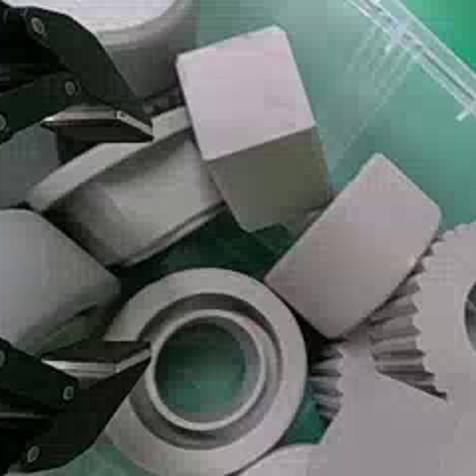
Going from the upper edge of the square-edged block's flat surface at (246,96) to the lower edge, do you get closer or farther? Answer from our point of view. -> closer
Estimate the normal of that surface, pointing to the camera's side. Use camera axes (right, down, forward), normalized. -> (-0.23, -0.18, -0.96)
